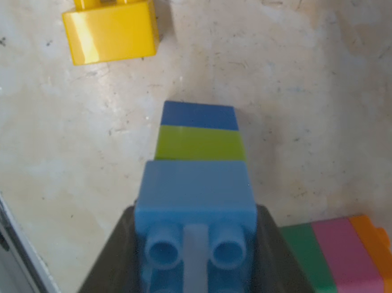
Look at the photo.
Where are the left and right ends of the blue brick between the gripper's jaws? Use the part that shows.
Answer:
<162, 112> and <239, 119>
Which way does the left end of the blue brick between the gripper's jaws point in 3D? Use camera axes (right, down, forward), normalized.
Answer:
x=-1.00, y=-0.08, z=-0.02
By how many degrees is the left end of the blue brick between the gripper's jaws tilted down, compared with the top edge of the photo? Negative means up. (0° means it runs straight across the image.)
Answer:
-5
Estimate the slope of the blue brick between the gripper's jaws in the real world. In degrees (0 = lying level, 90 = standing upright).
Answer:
2 deg
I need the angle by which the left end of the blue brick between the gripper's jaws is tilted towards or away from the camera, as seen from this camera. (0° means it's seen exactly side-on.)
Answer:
1 deg towards the camera
